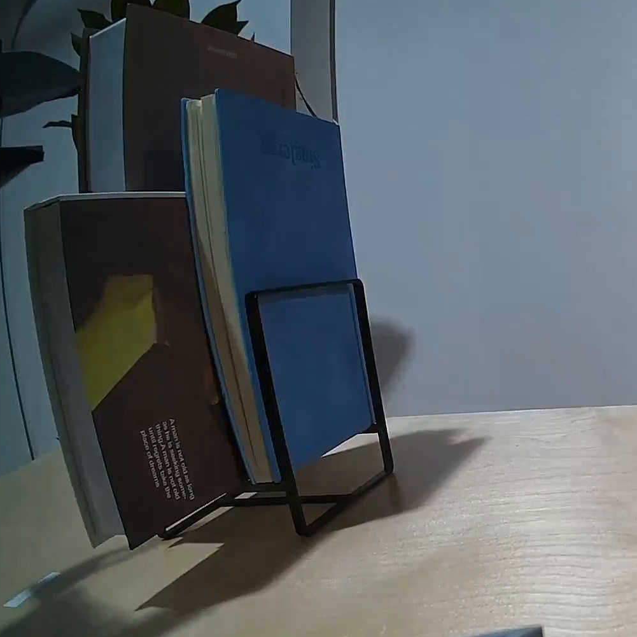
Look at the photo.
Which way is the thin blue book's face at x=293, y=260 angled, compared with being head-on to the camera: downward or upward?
upward

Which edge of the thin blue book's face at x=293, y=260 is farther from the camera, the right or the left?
the right edge

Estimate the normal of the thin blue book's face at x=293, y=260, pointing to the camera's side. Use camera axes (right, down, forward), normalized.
[0.85, -0.12, -0.52]

